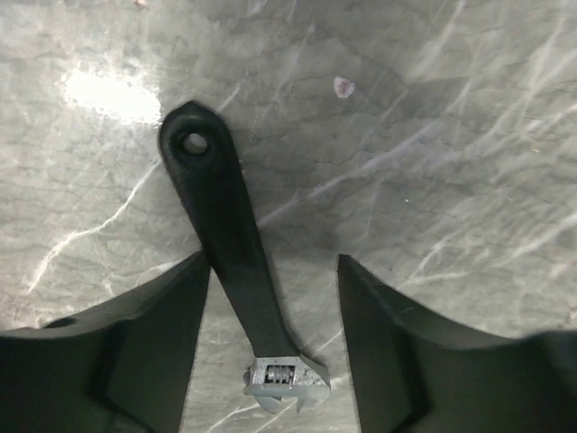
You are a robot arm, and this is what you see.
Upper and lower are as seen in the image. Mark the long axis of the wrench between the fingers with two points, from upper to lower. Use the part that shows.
[186, 102] and [292, 416]

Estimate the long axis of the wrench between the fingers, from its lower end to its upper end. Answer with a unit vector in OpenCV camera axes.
x=-0.17, y=-0.81, z=-0.57

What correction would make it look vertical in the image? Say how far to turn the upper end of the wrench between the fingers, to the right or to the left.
turn it to the right by 19 degrees

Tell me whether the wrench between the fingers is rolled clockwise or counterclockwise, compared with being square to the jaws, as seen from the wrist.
counterclockwise

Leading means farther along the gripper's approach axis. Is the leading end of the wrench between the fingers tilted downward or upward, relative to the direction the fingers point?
upward

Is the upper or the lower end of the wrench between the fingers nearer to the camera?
the upper end

